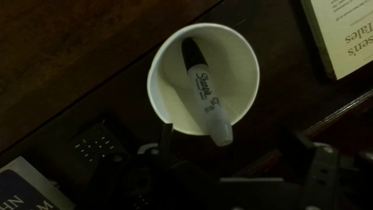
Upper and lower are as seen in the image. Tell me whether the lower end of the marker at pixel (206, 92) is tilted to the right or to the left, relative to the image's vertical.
to the right
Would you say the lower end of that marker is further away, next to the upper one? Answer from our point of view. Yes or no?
no
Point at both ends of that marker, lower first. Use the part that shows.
(225, 145) and (185, 38)
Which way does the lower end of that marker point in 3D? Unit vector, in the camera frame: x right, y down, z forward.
(0.22, 0.76, -0.61)
